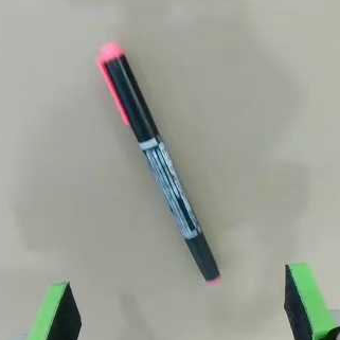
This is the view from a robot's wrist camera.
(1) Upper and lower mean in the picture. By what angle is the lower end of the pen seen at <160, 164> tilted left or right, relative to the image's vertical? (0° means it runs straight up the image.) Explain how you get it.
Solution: Ends: lower <215, 283>; upper <105, 45>
Result: 25 deg right.
